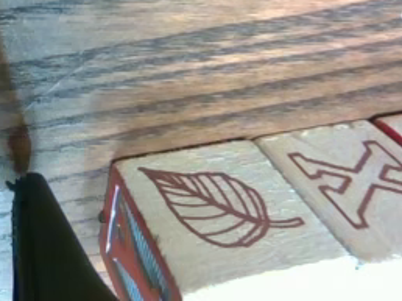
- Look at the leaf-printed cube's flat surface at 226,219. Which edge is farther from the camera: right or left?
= The right edge.
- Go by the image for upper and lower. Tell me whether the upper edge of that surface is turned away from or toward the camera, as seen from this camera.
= Away from the camera.
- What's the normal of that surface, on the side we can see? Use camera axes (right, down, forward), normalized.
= [0.19, -0.73, -0.66]
